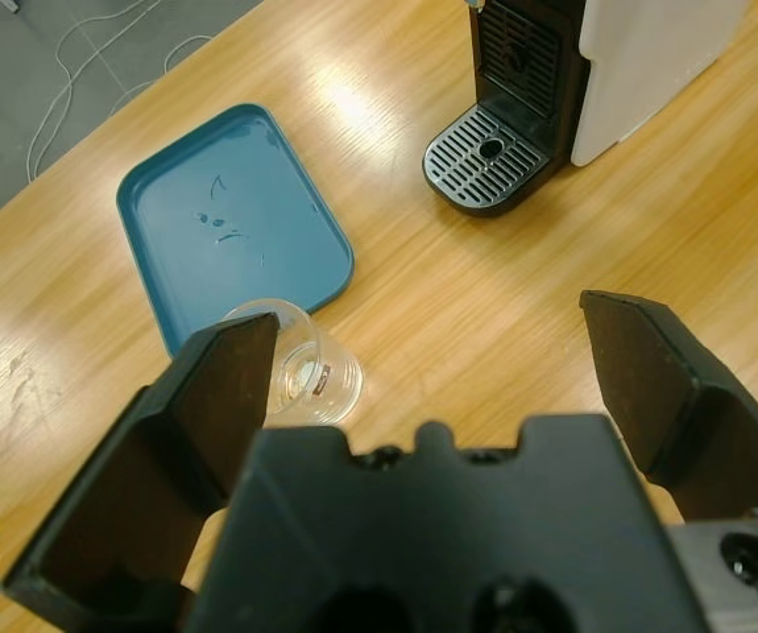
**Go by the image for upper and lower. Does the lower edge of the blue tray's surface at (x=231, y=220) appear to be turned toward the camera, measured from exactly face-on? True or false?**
true

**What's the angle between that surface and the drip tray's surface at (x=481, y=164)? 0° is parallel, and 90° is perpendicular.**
0°

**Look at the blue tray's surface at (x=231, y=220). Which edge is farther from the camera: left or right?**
the left edge

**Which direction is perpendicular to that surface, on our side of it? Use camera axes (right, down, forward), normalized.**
[-0.27, -0.33, -0.90]

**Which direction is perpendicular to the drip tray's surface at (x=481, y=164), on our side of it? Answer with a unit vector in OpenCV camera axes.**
[-0.28, -0.33, -0.90]

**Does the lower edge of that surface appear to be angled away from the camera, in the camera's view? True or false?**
false

